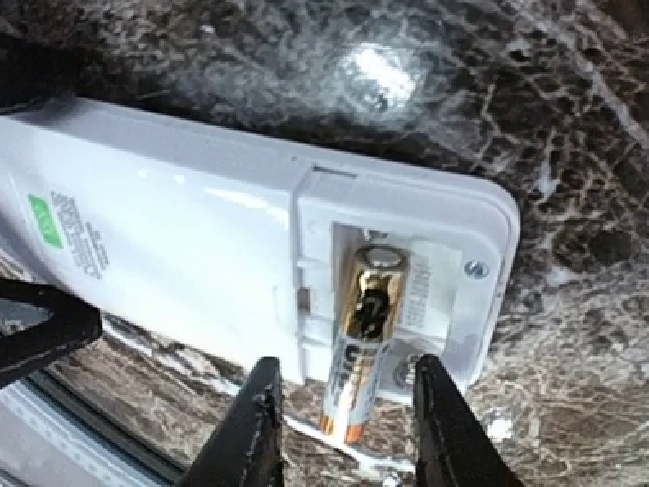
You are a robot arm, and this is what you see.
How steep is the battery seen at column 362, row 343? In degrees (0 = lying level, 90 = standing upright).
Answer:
16 degrees.
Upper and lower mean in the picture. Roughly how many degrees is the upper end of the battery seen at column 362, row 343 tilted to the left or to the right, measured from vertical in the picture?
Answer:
To the right by 14 degrees.
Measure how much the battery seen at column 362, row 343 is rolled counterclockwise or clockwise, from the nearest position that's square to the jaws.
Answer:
Clockwise by 10 degrees.
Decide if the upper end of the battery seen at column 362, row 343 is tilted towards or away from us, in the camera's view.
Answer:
Towards us.
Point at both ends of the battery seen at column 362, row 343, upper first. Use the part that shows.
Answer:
column 385, row 246 and column 338, row 441
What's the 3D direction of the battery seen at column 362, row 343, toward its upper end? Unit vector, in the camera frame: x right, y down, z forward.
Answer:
[0.16, -0.87, -0.47]
